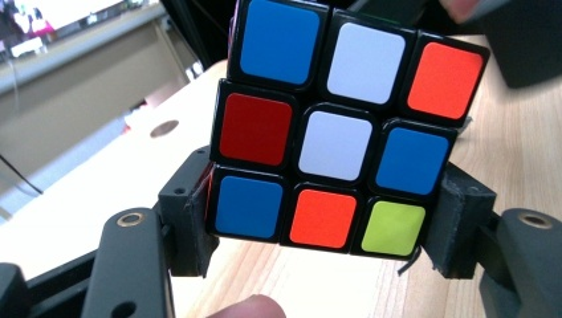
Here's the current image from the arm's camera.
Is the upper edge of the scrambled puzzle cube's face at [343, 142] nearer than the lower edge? Yep.
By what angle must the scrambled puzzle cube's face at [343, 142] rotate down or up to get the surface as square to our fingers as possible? Turn it down by 2 degrees.
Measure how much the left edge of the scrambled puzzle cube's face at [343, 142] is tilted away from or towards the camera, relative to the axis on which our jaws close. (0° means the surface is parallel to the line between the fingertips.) 0 degrees.
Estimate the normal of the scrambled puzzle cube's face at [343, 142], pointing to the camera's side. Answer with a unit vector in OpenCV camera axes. x=0.01, y=0.27, z=-0.96
